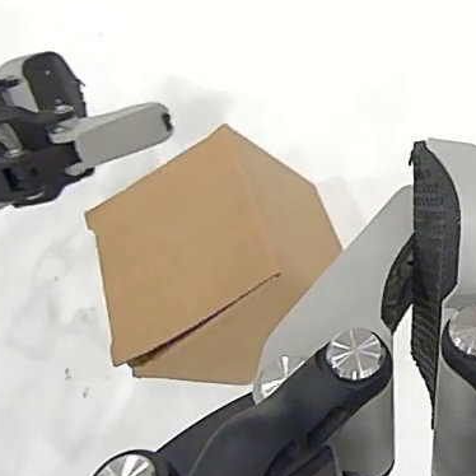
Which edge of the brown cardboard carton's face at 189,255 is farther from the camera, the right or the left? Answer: Left
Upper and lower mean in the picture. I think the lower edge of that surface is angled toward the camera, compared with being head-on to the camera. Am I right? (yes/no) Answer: Yes
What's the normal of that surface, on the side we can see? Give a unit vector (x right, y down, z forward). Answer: [-0.60, -0.26, -0.76]
